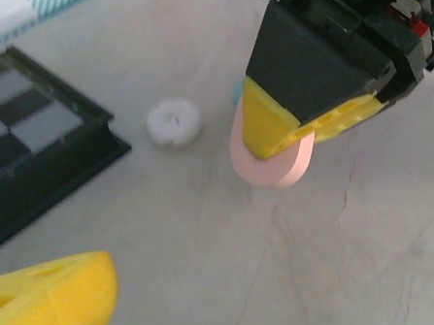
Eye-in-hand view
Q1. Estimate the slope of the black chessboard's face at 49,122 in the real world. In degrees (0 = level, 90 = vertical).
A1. 1°

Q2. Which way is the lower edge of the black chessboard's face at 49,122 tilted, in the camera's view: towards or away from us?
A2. towards

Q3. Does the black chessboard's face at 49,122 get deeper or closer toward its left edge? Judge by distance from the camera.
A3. deeper

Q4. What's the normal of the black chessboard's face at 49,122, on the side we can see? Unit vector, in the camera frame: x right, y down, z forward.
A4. [-0.20, -0.62, -0.76]

